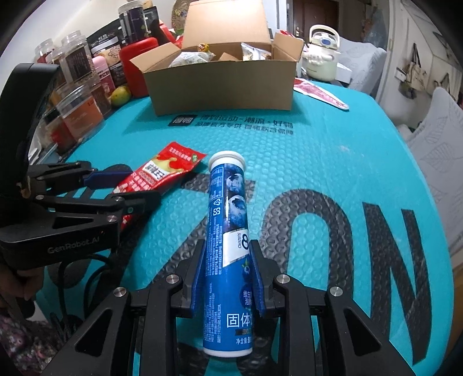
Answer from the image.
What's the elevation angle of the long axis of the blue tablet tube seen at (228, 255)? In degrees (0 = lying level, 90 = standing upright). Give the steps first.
Ends: upper (226, 150); lower (229, 358)
Axis, lower to upper (right, down, forward): [-0.03, -0.79, 0.61]
Up: [-0.06, -0.63, -0.77]
Result: 2 degrees.
